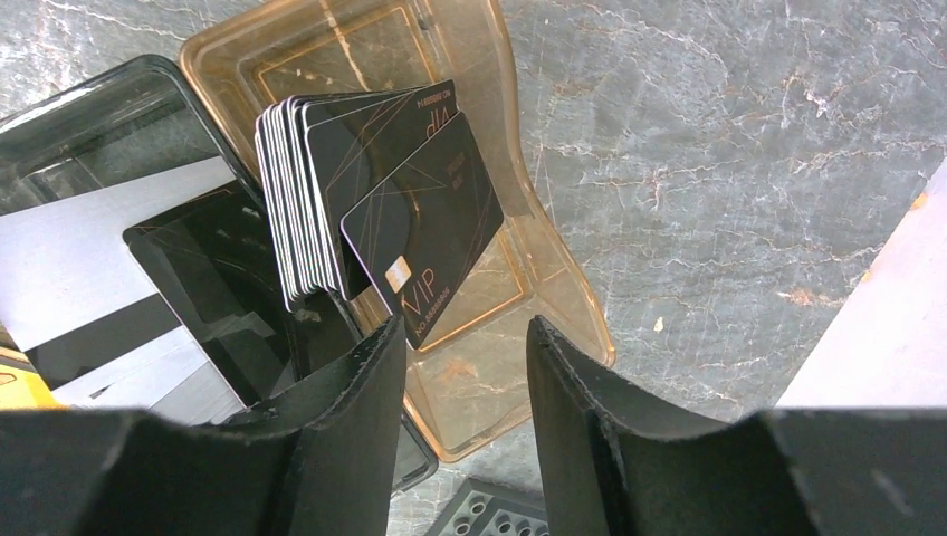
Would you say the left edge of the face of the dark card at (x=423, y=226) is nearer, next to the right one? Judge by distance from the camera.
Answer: yes
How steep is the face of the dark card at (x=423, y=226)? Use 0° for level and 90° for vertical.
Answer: 46°
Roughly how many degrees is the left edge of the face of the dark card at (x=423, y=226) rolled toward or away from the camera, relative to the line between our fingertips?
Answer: 60° toward
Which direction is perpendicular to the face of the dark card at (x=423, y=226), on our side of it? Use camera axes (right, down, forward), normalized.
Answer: [0.87, -0.06, -0.49]
